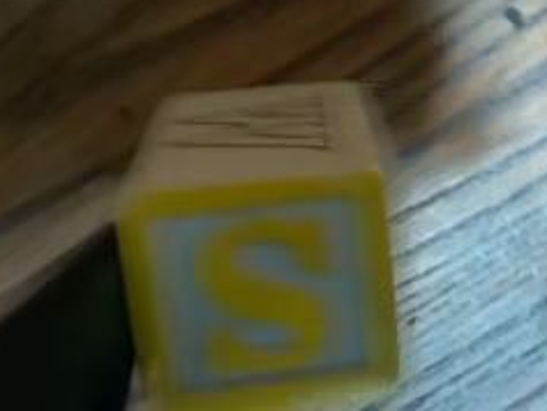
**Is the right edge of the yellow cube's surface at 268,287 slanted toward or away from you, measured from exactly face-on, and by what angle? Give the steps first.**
Normal (right, down, forward): x=-0.03, y=0.39, z=-0.92
Result: 2 degrees toward

